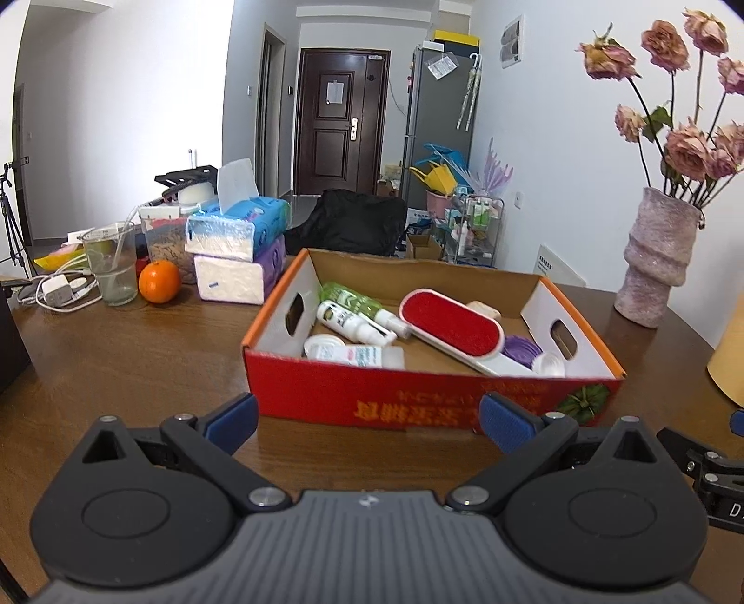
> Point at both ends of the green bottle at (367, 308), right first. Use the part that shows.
(412, 332) and (323, 285)
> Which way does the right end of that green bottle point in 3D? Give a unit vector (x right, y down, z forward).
(0.80, 0.41, -0.45)
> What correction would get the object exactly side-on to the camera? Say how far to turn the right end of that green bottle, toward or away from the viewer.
turn it away from the viewer by 27 deg
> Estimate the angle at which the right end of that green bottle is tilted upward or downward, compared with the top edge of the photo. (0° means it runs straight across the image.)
down by 28 deg
